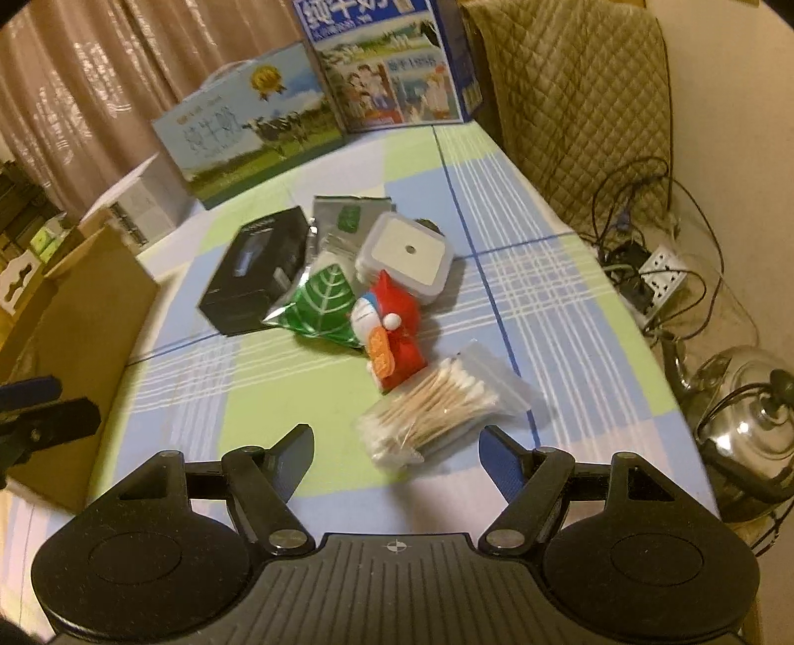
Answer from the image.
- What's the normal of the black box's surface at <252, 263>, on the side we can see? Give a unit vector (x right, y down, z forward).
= (-0.26, -0.61, -0.75)
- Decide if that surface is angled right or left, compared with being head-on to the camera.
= left
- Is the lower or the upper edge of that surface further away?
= upper
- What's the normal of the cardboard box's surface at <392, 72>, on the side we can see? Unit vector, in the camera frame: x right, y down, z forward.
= (-0.43, 0.76, -0.50)
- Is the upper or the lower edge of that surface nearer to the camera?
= upper
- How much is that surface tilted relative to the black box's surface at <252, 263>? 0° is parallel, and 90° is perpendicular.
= 89°
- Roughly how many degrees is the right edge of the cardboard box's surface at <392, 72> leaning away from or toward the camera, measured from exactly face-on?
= 27° toward
